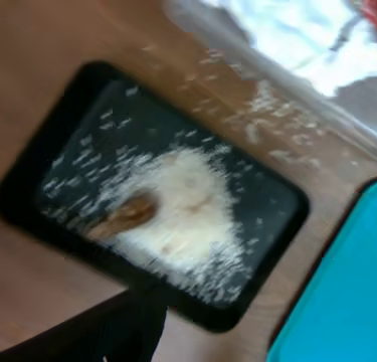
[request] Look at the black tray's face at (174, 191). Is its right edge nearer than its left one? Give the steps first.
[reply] Normal (right, down, forward): (-0.23, 0.08, -0.97)
Result: Yes
